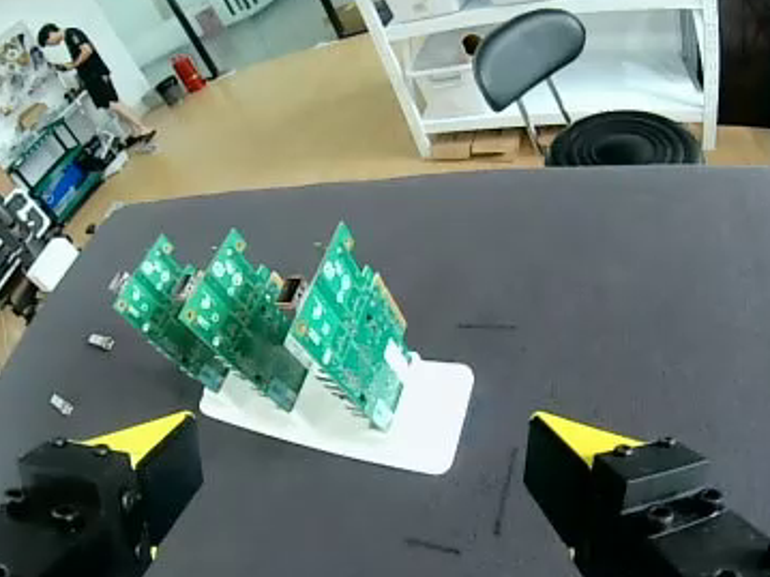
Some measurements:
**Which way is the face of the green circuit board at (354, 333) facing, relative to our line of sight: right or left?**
right

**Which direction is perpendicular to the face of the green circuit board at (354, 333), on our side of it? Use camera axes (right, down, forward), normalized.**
(0.88, 0.00, -0.47)

